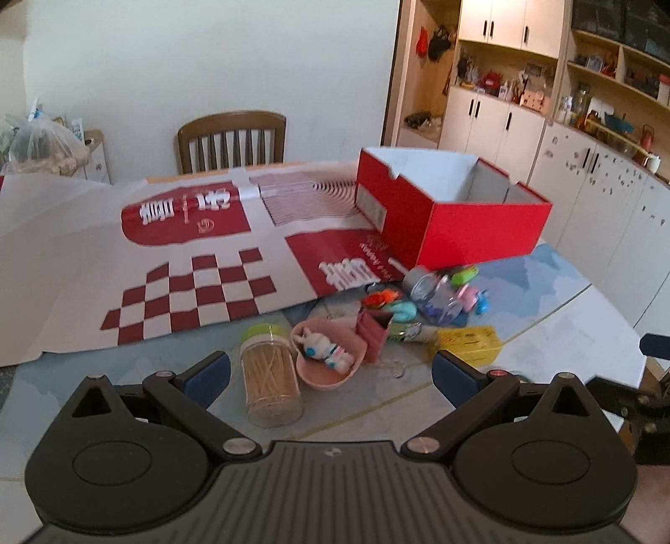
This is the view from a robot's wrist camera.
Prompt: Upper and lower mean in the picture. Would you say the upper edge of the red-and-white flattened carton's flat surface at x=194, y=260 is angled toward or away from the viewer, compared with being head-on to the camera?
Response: away from the viewer

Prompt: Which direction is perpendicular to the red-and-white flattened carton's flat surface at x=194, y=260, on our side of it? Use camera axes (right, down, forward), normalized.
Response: x=0.10, y=-0.77, z=-0.64

